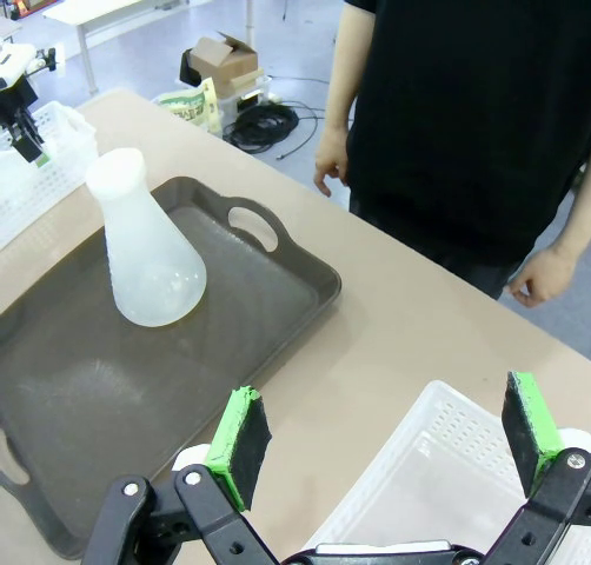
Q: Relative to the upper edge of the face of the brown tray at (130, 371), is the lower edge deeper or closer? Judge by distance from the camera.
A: closer
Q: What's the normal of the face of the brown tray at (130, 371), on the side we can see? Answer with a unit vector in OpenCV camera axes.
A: [-0.05, -0.59, -0.80]
